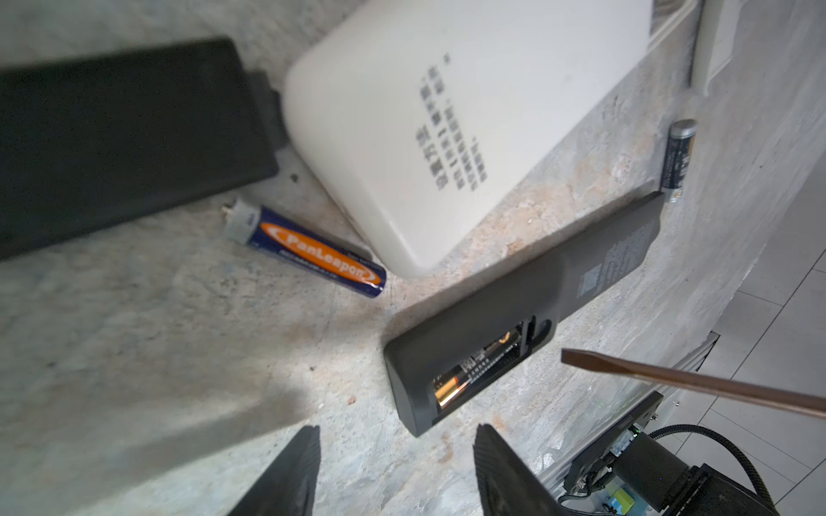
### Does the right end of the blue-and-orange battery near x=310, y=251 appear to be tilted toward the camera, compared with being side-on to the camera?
no

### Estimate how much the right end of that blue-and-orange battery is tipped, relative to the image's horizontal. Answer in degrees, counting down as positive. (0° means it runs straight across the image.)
26

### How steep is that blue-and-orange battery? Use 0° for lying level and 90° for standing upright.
0°

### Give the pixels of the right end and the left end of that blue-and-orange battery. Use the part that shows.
x=383, y=287 and x=224, y=209

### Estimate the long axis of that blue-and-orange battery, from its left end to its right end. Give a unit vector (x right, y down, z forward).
(0.66, 0.39, 0.64)

